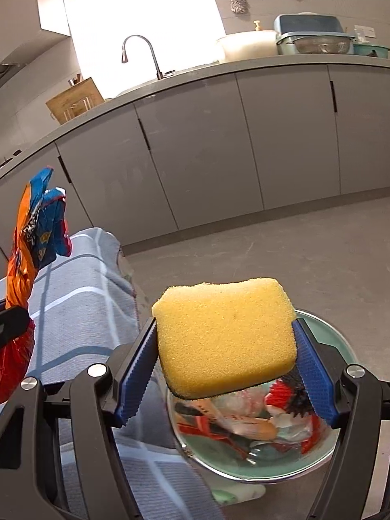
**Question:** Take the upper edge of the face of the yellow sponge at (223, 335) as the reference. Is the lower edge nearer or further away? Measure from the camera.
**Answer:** Nearer

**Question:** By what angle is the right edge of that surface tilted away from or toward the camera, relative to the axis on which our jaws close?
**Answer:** 5 deg away from the camera

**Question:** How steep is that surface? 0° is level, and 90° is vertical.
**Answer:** 21 deg

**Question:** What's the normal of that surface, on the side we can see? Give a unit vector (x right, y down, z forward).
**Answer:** x=0.00, y=-0.67, z=-0.75

